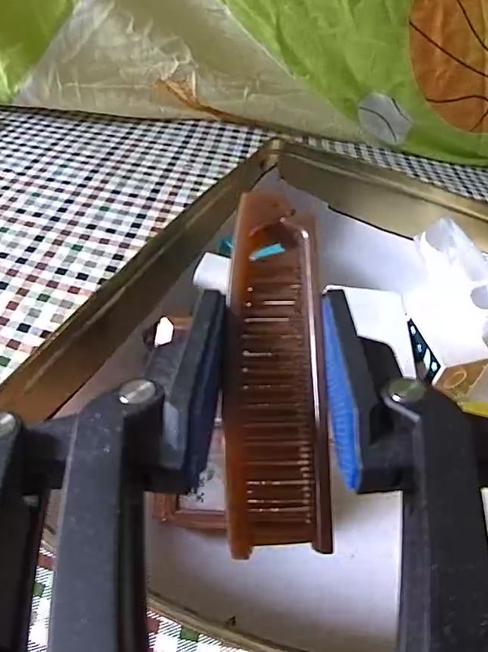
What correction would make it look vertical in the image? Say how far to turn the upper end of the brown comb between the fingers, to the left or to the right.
turn it right by 2 degrees
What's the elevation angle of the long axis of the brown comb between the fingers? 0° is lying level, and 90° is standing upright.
26 degrees
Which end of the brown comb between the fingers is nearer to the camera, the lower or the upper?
lower
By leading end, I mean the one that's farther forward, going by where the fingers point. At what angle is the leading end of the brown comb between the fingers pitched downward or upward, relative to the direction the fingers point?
up by 40 degrees
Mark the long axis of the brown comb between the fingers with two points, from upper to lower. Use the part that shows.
(x=270, y=189) and (x=281, y=558)
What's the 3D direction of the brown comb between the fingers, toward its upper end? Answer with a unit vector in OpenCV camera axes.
[0.00, -0.95, 0.30]
